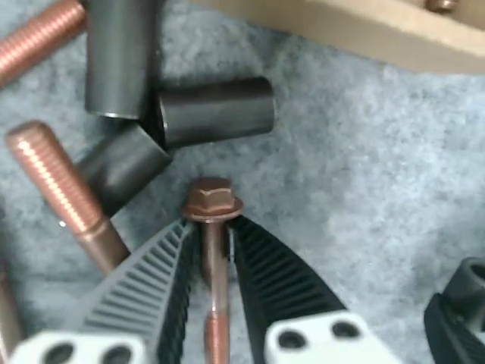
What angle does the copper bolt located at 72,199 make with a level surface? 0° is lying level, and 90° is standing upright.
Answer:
18 deg
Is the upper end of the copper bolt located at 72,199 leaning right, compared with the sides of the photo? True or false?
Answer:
False
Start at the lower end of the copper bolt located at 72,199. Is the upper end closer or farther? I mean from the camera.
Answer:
Closer
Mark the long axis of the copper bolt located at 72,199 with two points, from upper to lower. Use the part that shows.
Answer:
21,125 and 118,267
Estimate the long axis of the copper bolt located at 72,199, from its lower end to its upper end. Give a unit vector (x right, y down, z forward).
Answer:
(-0.25, -0.80, -0.54)
